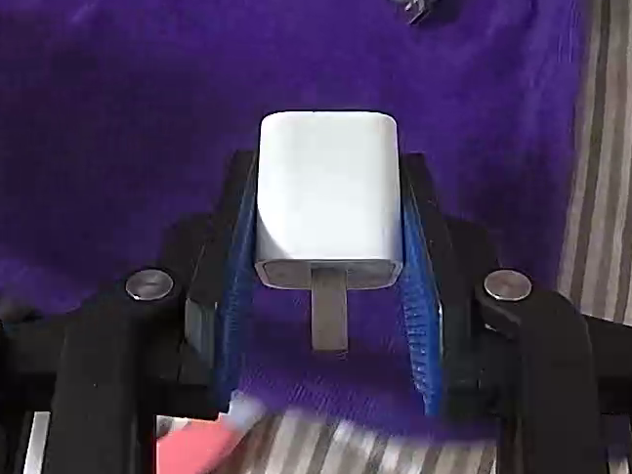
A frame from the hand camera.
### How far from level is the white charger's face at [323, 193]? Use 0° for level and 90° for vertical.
2°

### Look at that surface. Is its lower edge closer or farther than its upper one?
closer

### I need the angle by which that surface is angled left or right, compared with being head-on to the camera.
7° left

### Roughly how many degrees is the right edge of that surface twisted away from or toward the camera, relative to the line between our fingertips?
6° toward the camera

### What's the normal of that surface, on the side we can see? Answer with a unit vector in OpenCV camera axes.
x=-0.12, y=-0.20, z=-0.97

